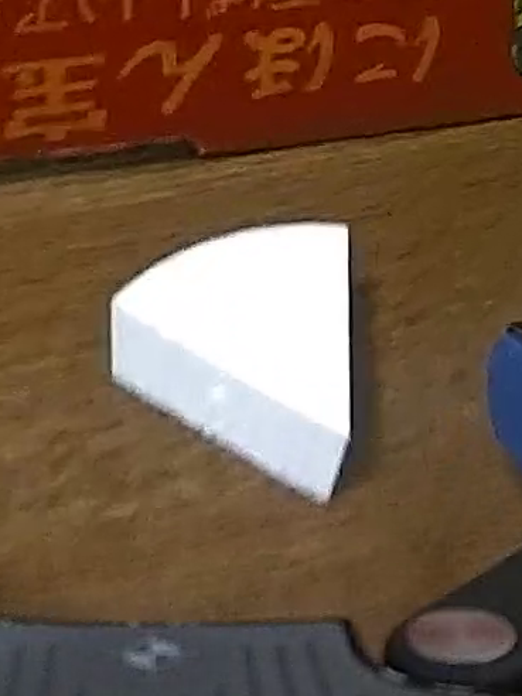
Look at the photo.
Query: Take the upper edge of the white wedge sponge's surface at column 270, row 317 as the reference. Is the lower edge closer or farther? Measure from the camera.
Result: closer
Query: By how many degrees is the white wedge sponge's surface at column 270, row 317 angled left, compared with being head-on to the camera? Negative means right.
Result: -9
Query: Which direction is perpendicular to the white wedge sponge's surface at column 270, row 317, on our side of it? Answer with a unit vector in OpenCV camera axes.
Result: x=0.11, y=-0.58, z=-0.81
